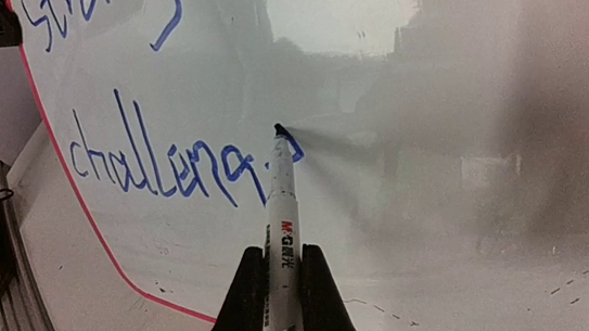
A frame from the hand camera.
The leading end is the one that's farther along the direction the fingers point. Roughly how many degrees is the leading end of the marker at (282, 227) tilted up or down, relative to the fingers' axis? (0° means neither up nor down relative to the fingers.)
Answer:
Down by 3°
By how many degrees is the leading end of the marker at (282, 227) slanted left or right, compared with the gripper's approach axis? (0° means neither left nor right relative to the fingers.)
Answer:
Left by 1°
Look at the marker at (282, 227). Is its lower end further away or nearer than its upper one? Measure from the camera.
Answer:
Nearer
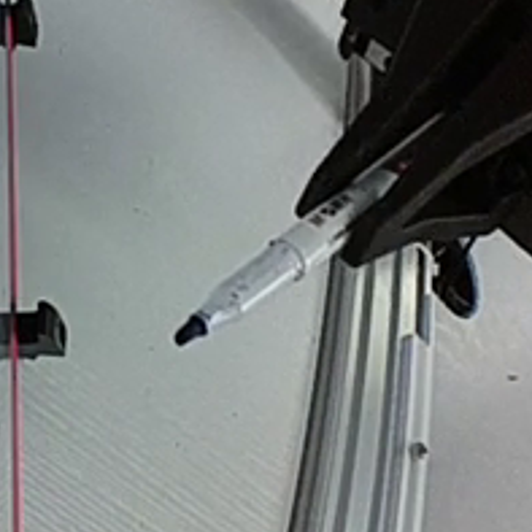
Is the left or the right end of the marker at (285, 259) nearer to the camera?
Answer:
Left
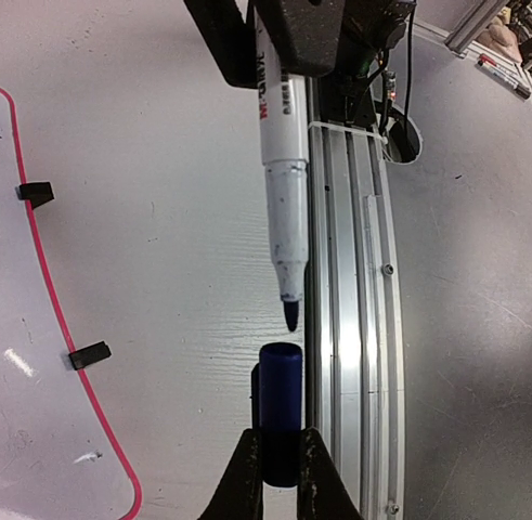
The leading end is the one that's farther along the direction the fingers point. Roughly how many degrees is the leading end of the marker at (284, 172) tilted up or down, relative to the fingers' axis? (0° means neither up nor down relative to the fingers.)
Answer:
Up by 73°
